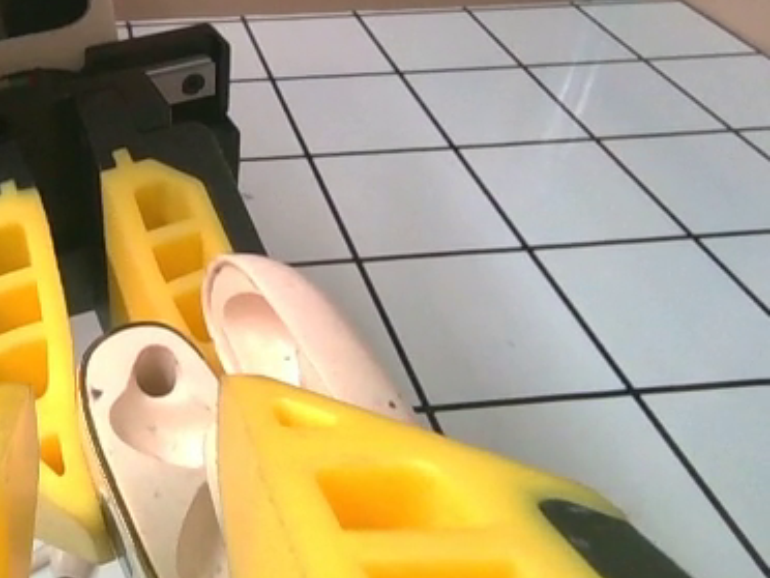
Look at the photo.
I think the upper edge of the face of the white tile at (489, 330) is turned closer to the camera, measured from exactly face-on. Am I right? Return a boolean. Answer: false
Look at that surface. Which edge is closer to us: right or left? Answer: left
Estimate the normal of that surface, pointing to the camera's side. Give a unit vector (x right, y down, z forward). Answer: [0.19, -0.71, -0.68]
